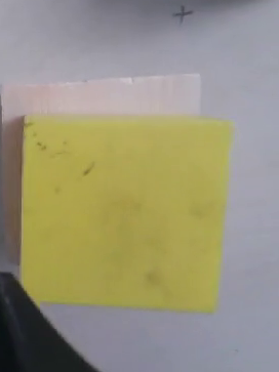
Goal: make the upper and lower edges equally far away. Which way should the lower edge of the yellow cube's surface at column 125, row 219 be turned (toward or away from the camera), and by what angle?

Turn it toward the camera by 15 degrees.

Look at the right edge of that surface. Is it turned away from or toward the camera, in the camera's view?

Away.

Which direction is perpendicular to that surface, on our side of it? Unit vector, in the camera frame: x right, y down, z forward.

x=0.20, y=0.20, z=-0.96

